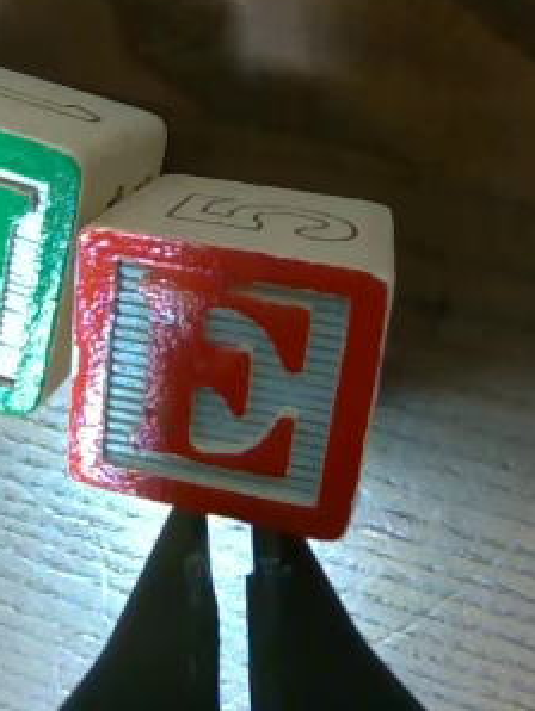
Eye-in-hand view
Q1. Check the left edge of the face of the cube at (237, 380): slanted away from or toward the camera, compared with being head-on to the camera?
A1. Away from the camera

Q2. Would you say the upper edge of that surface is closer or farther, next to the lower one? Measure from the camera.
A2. Closer

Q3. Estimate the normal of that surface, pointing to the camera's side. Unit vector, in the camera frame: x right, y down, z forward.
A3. (-0.11, 0.37, -0.92)

